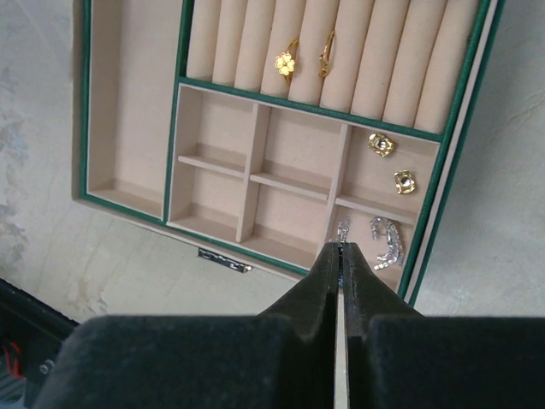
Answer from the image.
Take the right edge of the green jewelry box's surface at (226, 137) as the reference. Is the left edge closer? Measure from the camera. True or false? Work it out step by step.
Normal (right, down, forward): x=-0.46, y=0.21, z=-0.86
Result: false

